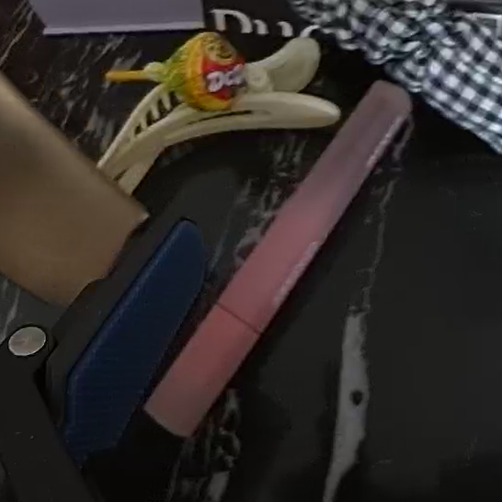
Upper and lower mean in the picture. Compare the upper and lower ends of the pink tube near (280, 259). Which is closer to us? The lower end.
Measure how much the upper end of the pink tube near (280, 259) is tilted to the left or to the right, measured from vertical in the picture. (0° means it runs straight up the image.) To the right by 35 deg.
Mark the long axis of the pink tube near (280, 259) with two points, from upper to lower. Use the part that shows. (400, 88) and (162, 426)
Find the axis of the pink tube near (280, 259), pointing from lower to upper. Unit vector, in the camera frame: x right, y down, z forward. x=0.59, y=-0.80, z=0.13
